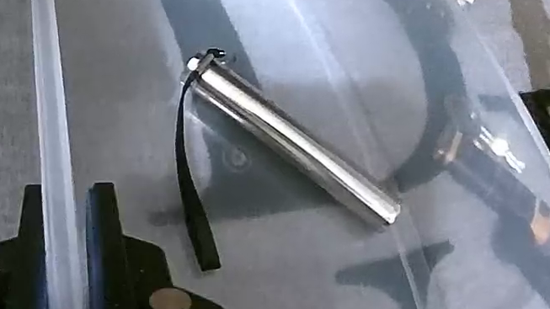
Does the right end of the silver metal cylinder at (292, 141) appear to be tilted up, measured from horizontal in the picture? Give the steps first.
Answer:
Ends: right (394, 221); left (187, 62)
Result: Nope.
